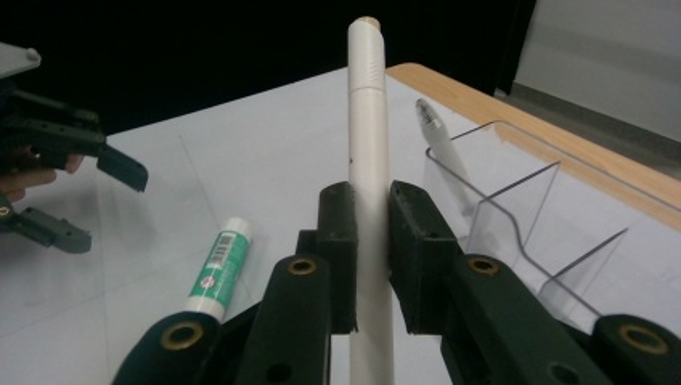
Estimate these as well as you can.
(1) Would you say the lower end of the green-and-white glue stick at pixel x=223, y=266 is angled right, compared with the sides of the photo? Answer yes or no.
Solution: no
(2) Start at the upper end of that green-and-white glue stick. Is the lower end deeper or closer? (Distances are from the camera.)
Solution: closer
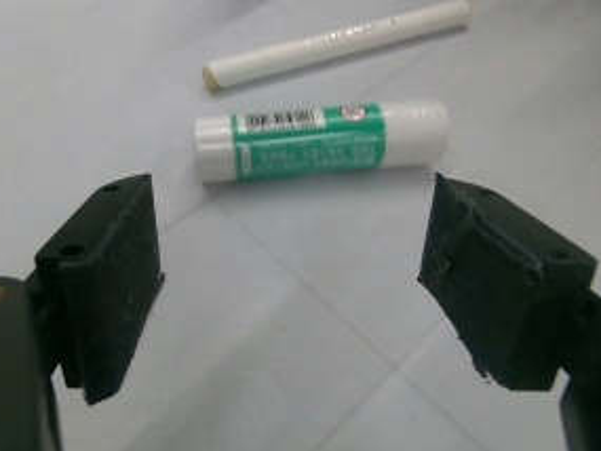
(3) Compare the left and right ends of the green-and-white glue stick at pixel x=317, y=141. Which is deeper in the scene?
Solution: the right end
